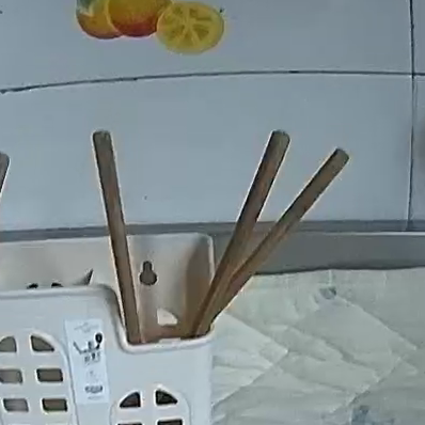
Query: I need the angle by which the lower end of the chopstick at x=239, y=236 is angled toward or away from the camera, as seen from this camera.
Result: away by 43°
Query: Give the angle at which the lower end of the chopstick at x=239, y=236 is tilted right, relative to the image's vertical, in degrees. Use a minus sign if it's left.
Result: -25
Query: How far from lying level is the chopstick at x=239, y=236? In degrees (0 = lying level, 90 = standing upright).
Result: 59°
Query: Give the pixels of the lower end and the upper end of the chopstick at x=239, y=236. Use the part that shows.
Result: x=190, y=339 and x=285, y=133
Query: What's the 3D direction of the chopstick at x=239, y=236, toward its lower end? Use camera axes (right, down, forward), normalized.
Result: [-0.29, 0.70, 0.65]
